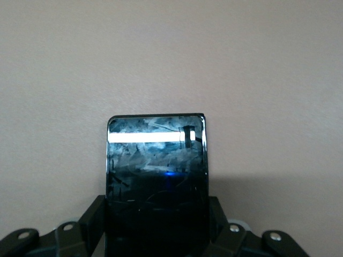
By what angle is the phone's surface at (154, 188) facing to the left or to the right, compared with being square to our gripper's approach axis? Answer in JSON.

{"direction": "left", "degrees": 1}

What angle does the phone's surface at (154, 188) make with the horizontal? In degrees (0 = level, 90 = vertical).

1 degree

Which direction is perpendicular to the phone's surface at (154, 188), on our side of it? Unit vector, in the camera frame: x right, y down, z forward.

[-0.02, -0.13, -0.99]

